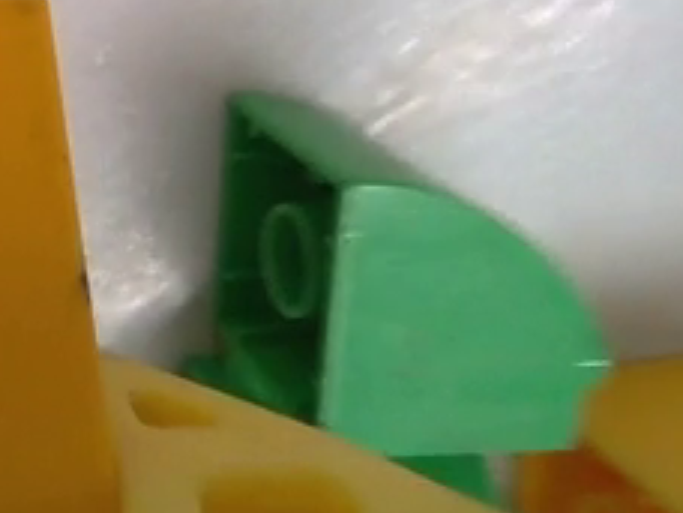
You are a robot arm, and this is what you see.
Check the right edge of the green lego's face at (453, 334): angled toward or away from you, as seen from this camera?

Away.

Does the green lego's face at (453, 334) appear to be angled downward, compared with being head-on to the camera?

Yes.

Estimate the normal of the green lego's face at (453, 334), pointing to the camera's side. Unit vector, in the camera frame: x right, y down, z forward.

[0.43, 0.38, -0.82]

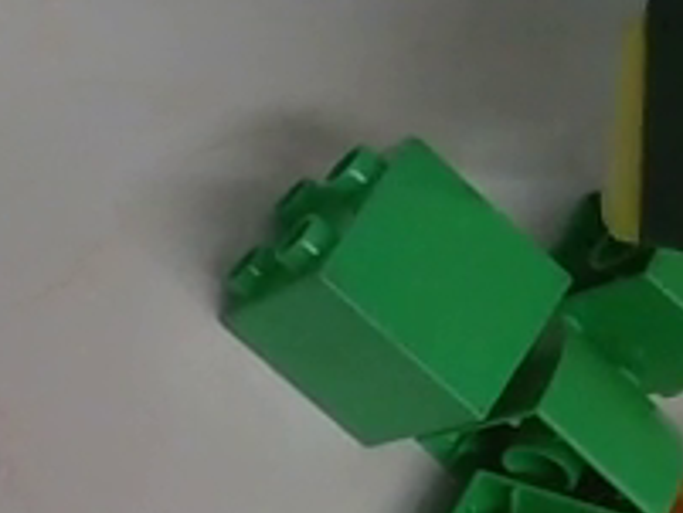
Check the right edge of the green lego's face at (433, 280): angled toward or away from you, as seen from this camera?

Away.

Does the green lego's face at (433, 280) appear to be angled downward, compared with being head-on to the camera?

No.

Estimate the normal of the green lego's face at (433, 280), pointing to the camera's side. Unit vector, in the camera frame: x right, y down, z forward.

[0.53, -0.27, -0.80]

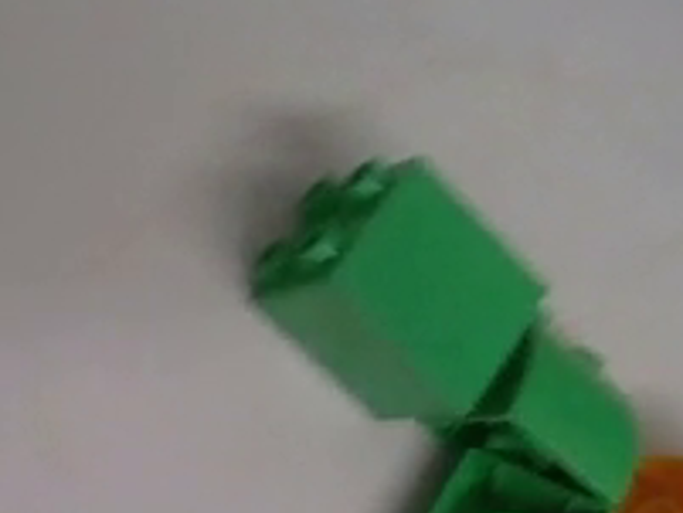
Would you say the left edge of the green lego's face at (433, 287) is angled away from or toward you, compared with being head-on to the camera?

Toward.

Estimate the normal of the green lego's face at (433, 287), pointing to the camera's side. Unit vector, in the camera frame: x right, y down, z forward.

[0.50, -0.15, -0.85]

